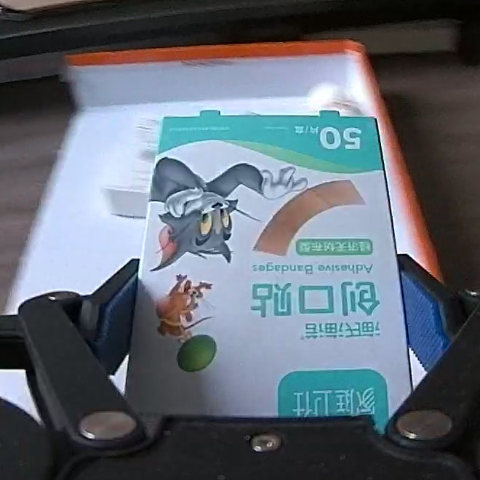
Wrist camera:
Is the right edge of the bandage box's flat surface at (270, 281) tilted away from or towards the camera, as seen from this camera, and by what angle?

0°

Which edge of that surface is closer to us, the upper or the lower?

the lower edge

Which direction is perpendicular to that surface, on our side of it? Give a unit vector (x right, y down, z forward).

x=-0.05, y=-0.48, z=-0.88

